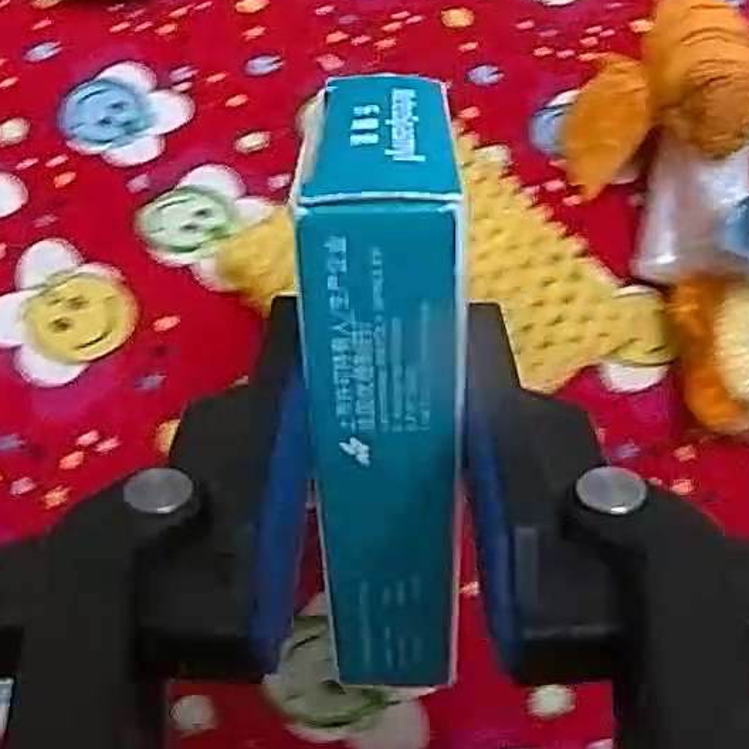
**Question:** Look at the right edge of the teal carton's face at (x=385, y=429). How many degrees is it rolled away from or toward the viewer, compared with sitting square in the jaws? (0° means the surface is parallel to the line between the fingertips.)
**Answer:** 0 degrees

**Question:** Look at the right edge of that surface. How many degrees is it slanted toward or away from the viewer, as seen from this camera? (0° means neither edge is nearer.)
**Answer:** 1 degree toward

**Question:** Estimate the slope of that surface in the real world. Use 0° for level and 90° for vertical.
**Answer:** 63 degrees

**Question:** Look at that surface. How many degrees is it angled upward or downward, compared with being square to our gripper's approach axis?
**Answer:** 1 degree down

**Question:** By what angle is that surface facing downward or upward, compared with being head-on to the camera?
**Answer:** 38 degrees down

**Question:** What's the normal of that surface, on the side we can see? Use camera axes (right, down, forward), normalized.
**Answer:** [-0.02, 0.56, -0.83]

